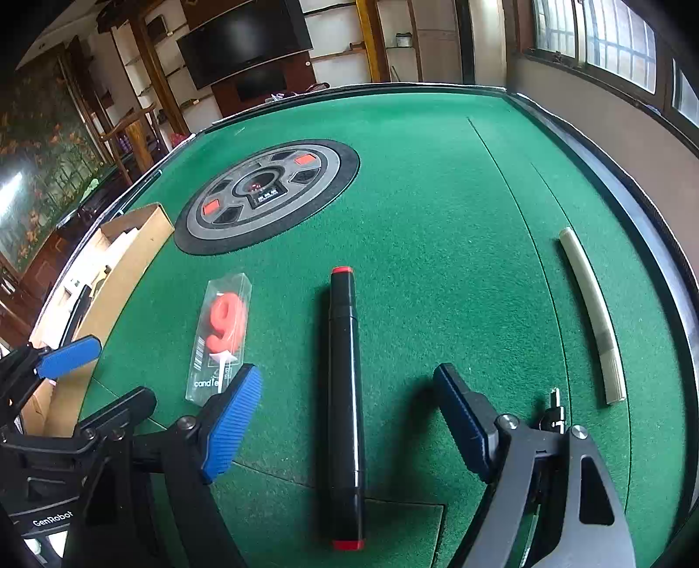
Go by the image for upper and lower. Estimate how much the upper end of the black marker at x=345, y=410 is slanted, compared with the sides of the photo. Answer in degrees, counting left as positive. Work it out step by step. Ends: upper x=343, y=266; lower x=348, y=550
Result: 1
